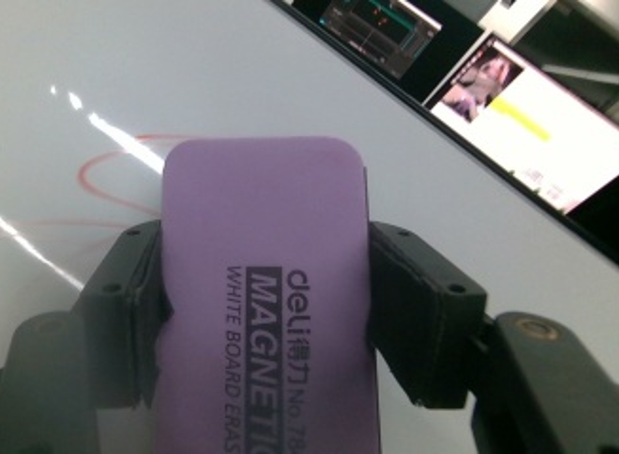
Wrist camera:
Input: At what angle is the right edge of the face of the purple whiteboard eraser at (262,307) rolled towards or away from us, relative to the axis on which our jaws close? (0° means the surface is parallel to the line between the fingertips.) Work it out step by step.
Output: Normal (right, down, forward): [0.14, -0.08, -0.99]
Line between the fingertips: [0.98, 0.01, 0.20]
Result: Towards us by 4 degrees.
